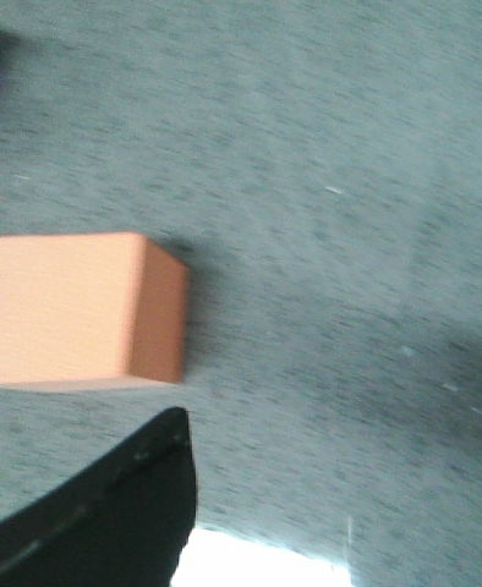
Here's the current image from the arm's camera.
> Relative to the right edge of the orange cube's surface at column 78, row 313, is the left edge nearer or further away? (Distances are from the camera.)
Further away
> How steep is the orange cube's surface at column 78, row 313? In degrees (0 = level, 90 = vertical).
0 deg
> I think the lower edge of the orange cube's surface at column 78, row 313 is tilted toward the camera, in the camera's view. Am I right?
Yes
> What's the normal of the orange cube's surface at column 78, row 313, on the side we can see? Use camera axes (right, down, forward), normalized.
[-0.20, -0.22, -0.95]
